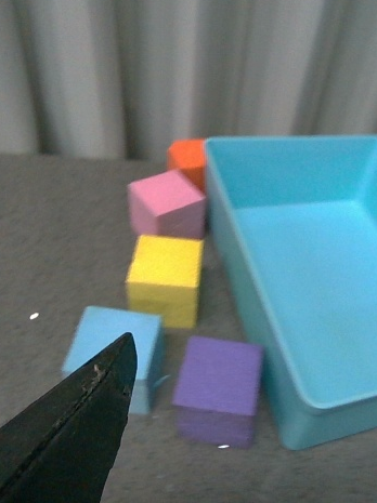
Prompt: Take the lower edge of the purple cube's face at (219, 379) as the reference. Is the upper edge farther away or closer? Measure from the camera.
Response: farther away

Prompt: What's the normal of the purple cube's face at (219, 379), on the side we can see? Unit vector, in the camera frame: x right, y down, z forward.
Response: (0.00, -0.71, -0.71)

